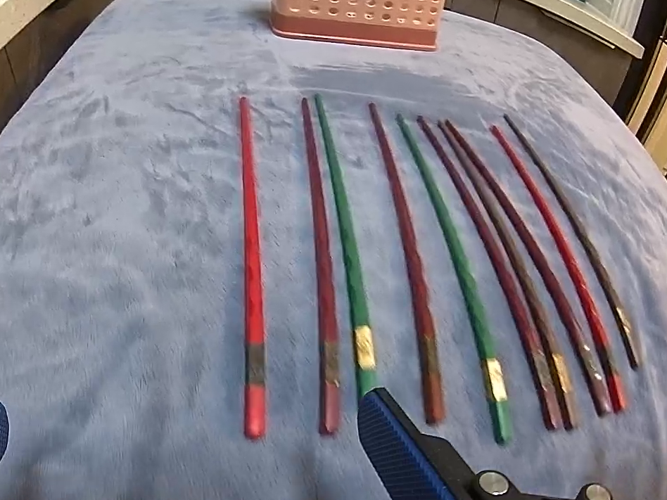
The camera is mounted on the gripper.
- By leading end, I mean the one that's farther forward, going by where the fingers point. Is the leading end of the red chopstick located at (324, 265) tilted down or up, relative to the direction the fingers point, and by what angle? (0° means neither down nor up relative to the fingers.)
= 37 degrees up
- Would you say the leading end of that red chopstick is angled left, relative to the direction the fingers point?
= nope
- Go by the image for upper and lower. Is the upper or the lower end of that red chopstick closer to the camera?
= the lower end
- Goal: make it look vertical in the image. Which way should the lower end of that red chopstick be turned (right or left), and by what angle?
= turn it 4 degrees left
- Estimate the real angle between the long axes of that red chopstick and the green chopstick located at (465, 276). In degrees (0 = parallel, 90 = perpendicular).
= 3 degrees
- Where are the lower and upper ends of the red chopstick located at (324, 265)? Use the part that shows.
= (329, 435) and (303, 97)
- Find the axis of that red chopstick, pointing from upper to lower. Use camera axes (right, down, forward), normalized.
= (0.08, 0.76, -0.65)
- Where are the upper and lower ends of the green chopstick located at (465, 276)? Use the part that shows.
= (398, 116) and (505, 444)
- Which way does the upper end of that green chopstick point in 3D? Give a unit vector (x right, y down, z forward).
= (-0.12, -0.76, 0.63)
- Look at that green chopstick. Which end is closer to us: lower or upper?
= the lower end
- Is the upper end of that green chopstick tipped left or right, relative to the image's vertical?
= left
